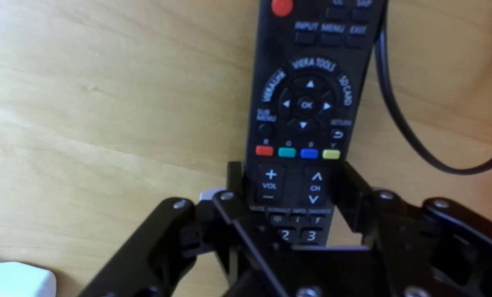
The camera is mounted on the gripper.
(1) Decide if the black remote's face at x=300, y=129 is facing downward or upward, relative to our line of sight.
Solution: Down
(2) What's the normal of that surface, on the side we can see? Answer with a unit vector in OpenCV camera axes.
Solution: [0.02, 0.35, -0.94]
